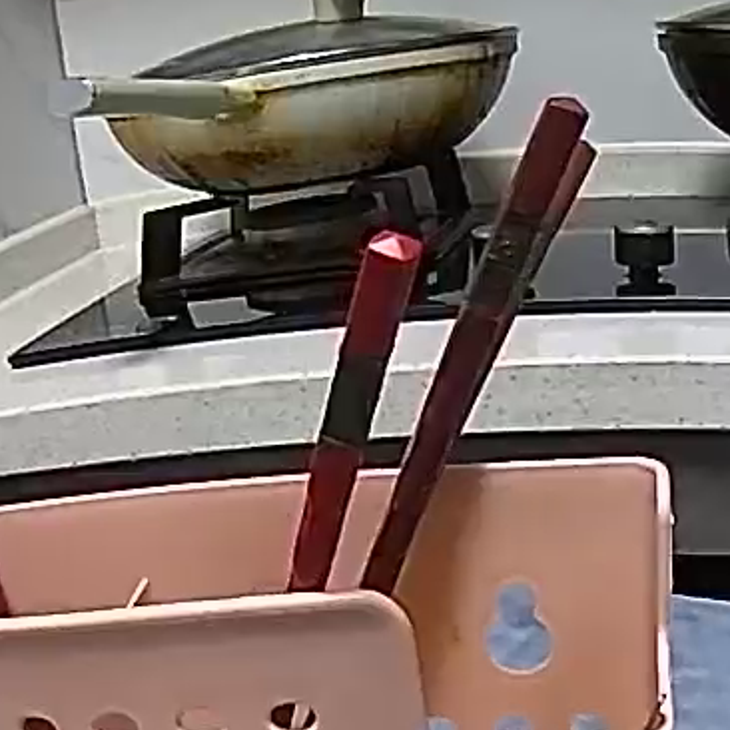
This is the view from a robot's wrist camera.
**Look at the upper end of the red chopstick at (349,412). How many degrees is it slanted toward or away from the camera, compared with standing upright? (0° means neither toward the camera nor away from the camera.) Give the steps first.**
Ends: upper (397,232); lower (306,594)
Axis, lower to upper (right, down, forward): [0.19, -0.77, -0.61]
Up: [-0.12, -0.96, -0.27]
Result: 24° toward the camera

